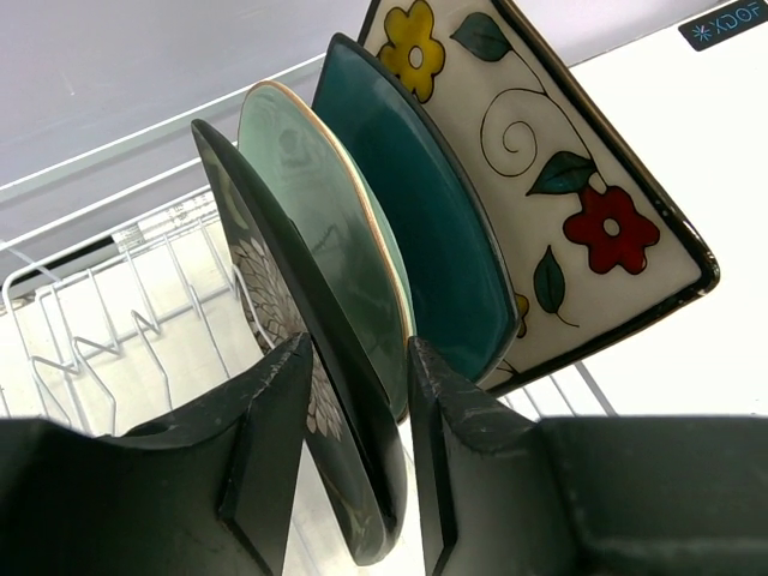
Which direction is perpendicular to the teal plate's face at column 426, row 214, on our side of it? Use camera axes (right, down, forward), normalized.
x=-0.75, y=0.27, z=-0.60
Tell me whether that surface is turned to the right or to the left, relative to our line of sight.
Left
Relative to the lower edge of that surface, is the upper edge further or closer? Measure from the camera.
Closer
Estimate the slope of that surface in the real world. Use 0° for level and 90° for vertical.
64 degrees
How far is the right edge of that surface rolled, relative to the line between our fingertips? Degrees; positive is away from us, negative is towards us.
-49
